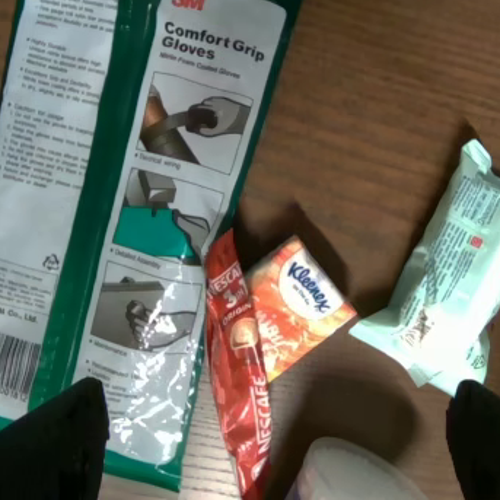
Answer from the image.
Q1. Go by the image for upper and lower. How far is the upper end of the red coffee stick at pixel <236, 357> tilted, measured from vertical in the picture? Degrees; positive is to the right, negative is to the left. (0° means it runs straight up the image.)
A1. -7

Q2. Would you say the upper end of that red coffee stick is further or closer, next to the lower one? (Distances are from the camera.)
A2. closer

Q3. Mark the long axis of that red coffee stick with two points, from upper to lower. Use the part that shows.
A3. <219, 232> and <254, 498>

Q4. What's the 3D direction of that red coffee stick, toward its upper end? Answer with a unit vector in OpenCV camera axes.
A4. [-0.10, -0.93, -0.34]

